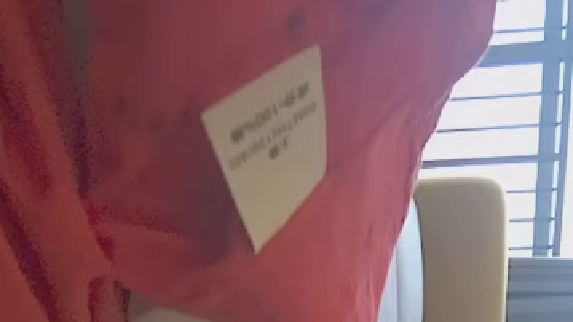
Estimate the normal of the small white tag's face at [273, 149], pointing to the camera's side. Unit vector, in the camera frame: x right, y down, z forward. [0.66, 0.22, -0.72]
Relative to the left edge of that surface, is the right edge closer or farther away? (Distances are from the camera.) Farther away
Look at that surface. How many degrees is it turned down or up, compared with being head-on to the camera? 16° down
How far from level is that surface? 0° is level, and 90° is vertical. 36°
